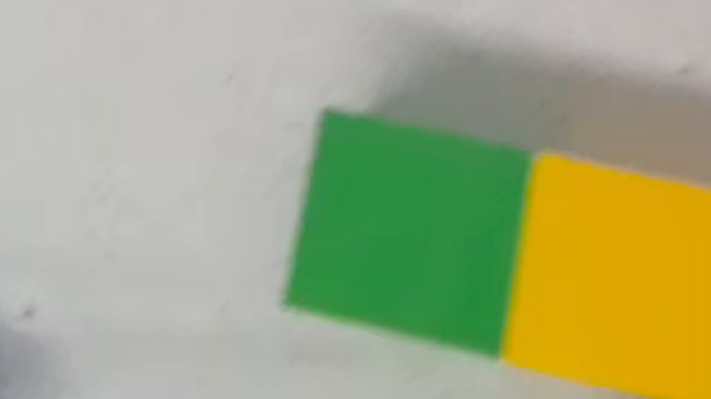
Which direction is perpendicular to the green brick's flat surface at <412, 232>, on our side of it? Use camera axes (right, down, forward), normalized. x=-0.19, y=-0.06, z=-0.98
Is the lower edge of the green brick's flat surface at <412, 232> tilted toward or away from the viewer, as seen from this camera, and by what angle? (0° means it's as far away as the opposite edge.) 2 degrees toward
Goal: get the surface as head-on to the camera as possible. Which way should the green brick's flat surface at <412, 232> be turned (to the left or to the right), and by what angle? turn it 9 degrees right
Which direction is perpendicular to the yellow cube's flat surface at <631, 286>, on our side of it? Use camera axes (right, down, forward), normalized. x=-0.18, y=-0.07, z=-0.98
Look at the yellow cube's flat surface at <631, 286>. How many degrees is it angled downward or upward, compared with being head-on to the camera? 1 degree up
